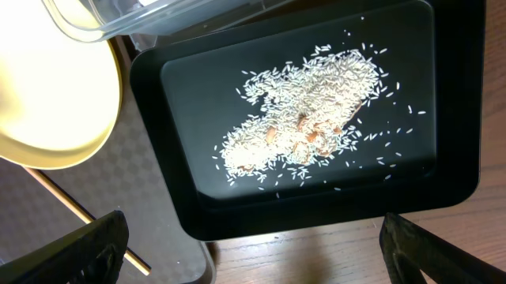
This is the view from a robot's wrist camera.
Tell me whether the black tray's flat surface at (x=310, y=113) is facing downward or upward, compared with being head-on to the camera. Down.
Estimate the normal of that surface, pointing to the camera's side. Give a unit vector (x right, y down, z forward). [-0.07, 0.31, -0.95]
